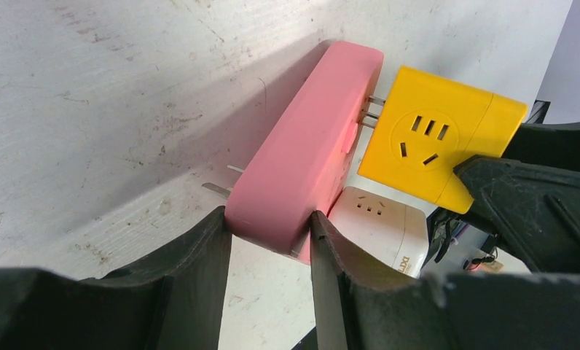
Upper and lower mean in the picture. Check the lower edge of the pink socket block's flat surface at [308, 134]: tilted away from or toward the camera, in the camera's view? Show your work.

Normal (right, down, forward): x=0.08, y=-0.52, z=-0.85
Result: Toward

